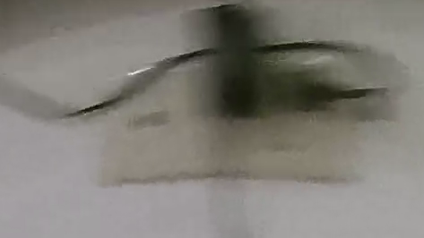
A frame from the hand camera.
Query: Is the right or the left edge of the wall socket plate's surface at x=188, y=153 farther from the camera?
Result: Left
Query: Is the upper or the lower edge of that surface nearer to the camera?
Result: Upper
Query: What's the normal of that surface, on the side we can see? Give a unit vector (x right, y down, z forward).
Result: [-0.28, 0.09, -0.96]
